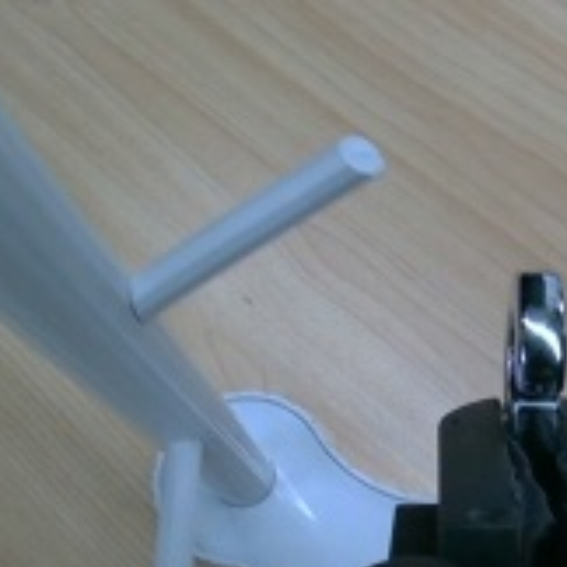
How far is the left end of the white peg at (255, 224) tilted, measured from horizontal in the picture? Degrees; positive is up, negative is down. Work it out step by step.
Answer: Ends: left (131, 303); right (376, 147)
Result: -33
